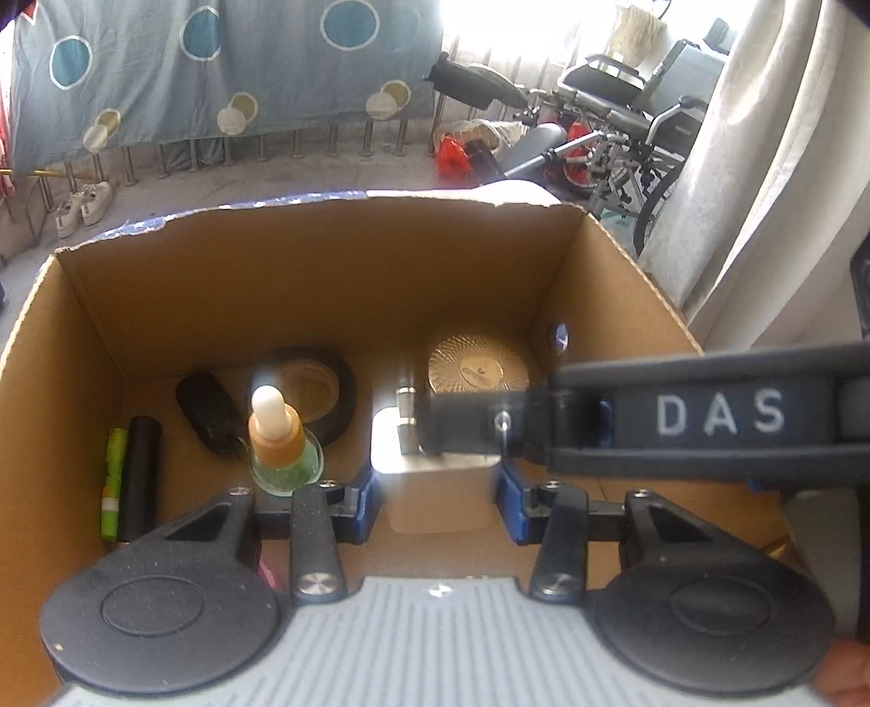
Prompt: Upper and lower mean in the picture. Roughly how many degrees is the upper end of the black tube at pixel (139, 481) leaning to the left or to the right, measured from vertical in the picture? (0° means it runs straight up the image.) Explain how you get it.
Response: Ends: upper (147, 416); lower (135, 545)
Result: 5 deg to the right.

